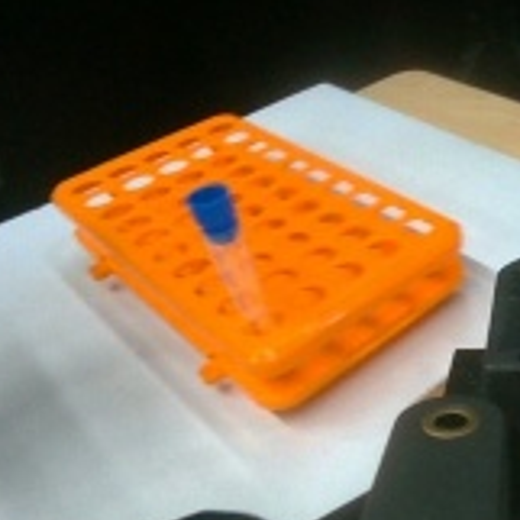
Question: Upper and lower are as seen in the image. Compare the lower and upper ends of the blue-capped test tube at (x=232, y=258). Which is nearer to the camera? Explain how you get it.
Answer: Ends: lower (x=259, y=328); upper (x=203, y=186)
Axis, upper to lower (right, down, forward): (0.24, 0.72, 0.65)
Result: Upper

